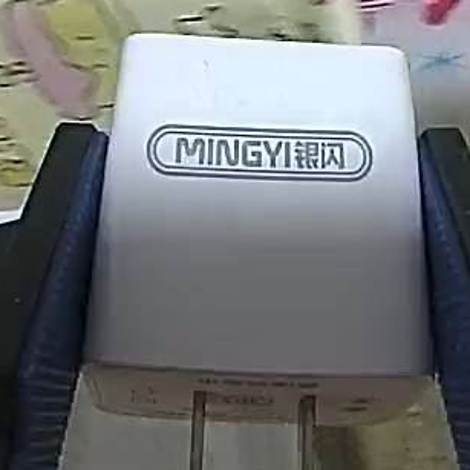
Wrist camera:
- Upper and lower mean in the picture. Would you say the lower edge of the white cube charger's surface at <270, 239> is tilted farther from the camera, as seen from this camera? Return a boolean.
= False
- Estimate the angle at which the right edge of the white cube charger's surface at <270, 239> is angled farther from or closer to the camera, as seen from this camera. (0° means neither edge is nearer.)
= Farther from the camera by 5 degrees
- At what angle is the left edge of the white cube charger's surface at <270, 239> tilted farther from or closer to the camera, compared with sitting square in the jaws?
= Closer to the camera by 3 degrees
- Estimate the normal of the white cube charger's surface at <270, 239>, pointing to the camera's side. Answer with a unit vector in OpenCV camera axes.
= x=0.05, y=-0.34, z=-0.94
